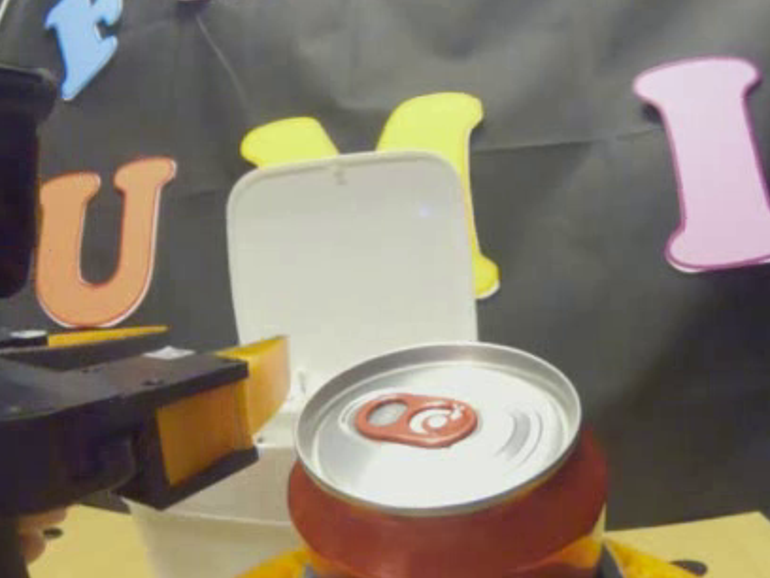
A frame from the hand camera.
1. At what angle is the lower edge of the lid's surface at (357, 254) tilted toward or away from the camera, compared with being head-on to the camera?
Away by 1°
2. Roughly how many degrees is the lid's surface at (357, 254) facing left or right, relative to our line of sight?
Left by 19°
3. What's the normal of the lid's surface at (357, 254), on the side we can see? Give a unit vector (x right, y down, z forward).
x=-0.28, y=0.07, z=-0.96
